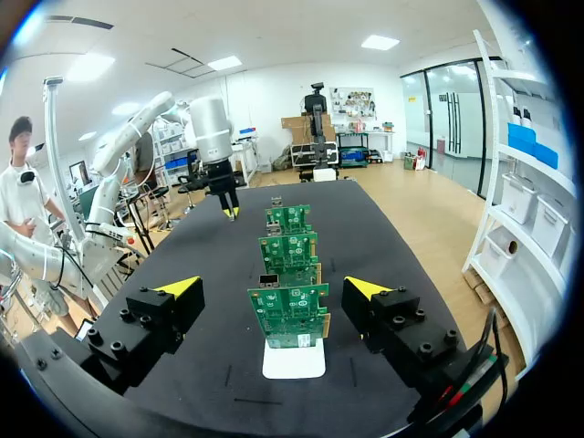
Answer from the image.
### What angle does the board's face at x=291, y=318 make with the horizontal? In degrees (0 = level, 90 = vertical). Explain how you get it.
Normal (right, down, forward): (0.02, 0.47, -0.88)
Up: (-0.11, -0.88, -0.47)
Result: 90°

